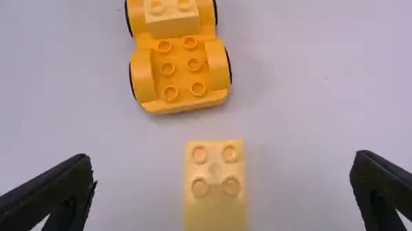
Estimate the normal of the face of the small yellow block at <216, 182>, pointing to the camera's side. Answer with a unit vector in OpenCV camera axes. x=0.04, y=-0.26, z=-0.96
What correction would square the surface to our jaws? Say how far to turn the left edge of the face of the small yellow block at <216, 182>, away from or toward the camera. turn it 6° away from the camera
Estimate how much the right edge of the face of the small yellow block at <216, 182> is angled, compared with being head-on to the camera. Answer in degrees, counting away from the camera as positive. 4
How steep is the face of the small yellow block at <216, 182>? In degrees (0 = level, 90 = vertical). 3°
